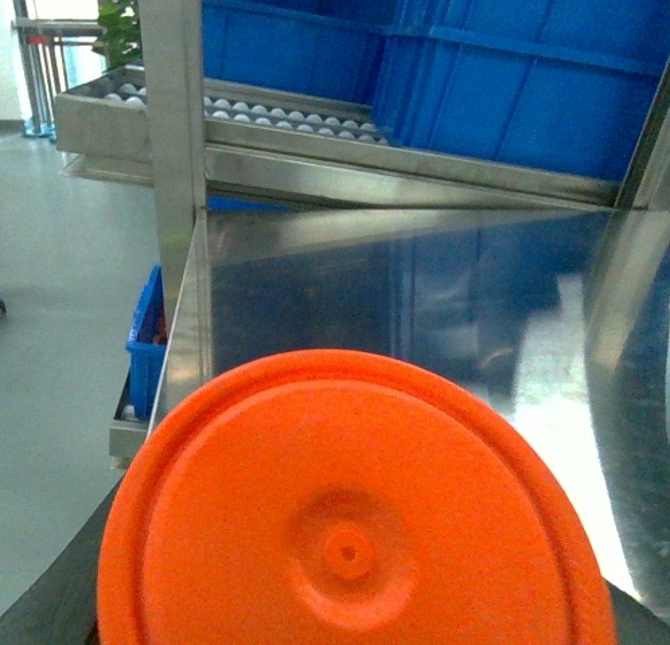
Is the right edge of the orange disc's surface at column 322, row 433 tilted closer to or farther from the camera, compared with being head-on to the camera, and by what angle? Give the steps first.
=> Normal (right, down, forward): (0.10, -0.15, -0.98)
Result: 4 degrees farther.
